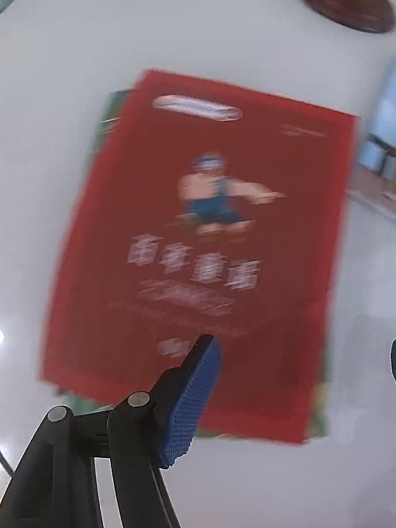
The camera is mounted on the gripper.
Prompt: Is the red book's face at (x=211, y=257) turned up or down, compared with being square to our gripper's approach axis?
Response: Up

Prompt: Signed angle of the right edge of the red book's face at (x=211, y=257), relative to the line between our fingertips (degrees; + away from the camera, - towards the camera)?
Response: 15

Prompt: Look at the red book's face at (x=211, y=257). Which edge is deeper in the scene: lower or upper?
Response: The upper edge

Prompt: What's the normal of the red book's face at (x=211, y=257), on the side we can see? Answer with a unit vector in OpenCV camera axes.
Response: x=-0.07, y=-0.20, z=-0.98

